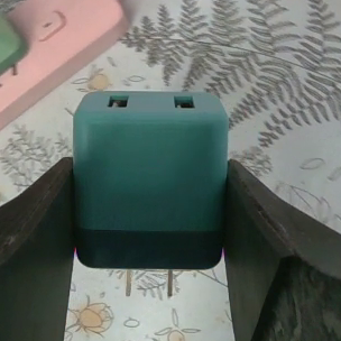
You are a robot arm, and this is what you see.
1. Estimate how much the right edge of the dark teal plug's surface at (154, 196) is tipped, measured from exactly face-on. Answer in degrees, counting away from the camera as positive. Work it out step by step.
Normal (right, down, forward): [-0.02, 0.35, -0.93]
Result: -3
